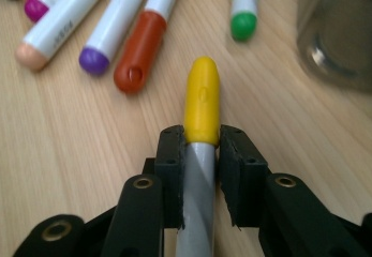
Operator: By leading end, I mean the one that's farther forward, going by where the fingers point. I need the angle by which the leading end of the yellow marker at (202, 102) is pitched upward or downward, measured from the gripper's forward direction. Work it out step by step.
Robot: Ends: upper (202, 57); lower (202, 145)
Axis, lower to upper (right, down, forward): (0.03, -0.94, 0.35)
Fingers: (-0.02, -0.31, 0.95)
Result: upward by 52°
